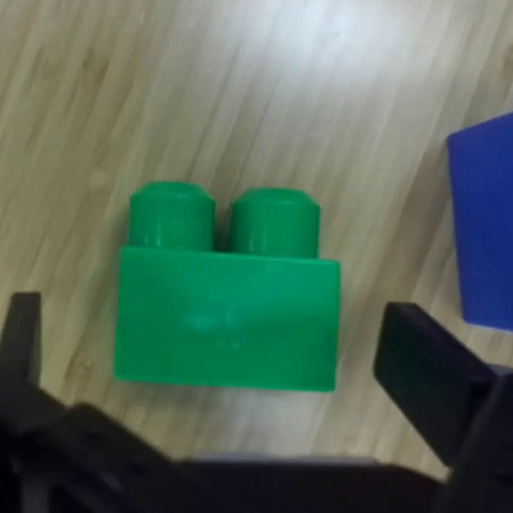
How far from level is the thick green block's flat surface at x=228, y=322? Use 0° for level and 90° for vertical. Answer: 3 degrees
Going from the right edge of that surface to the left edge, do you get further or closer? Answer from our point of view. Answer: closer
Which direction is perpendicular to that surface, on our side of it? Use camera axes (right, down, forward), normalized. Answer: [0.20, 0.01, -0.98]
